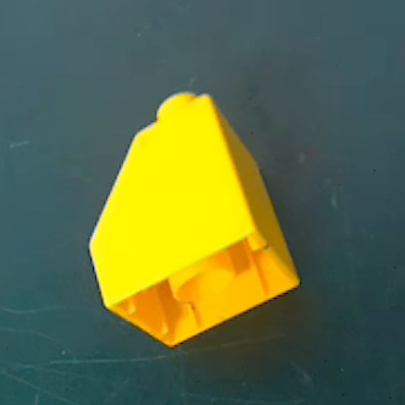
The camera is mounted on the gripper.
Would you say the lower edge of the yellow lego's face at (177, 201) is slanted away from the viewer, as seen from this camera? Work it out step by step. Normal (right, down, forward): x=-0.35, y=-0.36, z=-0.87
Result: No.
